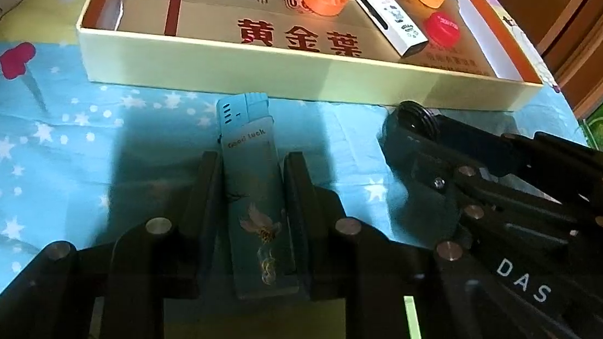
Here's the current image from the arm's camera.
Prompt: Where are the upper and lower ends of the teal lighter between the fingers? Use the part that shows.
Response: x=244, y=93 and x=265, y=297

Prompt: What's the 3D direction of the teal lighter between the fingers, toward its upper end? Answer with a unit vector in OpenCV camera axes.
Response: [-0.16, -0.93, 0.32]

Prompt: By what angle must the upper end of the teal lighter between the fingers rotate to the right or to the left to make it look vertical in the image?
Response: turn it right by 6 degrees

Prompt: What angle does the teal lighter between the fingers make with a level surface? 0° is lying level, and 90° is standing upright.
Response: 3 degrees

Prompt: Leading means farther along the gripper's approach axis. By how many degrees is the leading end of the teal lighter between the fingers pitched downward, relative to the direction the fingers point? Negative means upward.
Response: -39

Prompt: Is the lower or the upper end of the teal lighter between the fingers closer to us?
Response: lower

